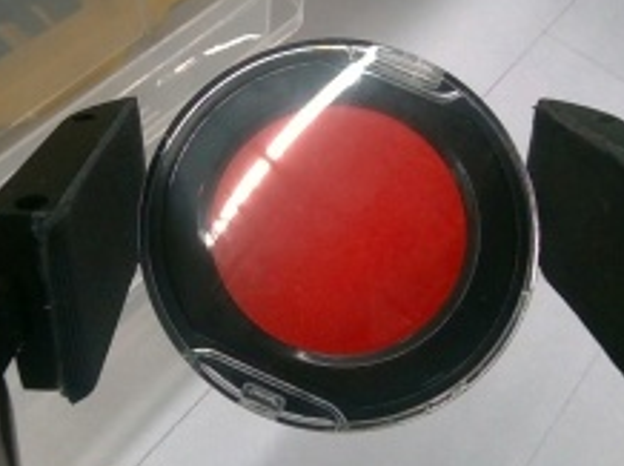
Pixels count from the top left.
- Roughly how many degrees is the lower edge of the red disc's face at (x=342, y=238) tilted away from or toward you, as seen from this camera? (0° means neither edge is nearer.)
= toward by 9°
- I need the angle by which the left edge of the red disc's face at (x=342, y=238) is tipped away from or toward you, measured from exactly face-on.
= toward by 4°
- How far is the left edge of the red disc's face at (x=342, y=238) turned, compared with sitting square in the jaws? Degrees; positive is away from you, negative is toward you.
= 1
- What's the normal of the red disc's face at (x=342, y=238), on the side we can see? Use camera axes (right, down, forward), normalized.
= x=0.02, y=-0.17, z=-0.99
